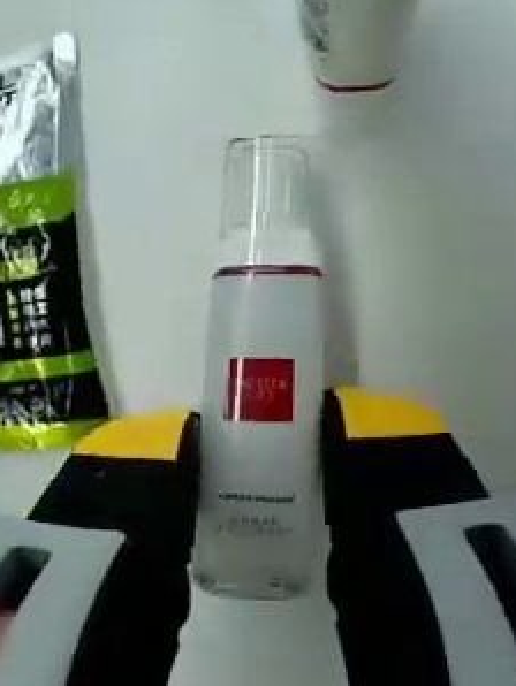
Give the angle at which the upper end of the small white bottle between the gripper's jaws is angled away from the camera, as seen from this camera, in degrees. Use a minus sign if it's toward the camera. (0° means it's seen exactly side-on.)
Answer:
15
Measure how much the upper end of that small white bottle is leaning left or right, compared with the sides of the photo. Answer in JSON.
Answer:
{"direction": "right", "degrees": 2}
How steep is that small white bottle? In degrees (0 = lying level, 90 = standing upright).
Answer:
12°
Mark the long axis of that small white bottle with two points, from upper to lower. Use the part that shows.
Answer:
(268,136) and (251,597)
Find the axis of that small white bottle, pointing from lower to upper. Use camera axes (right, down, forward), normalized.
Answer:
[0.03, -0.97, 0.25]
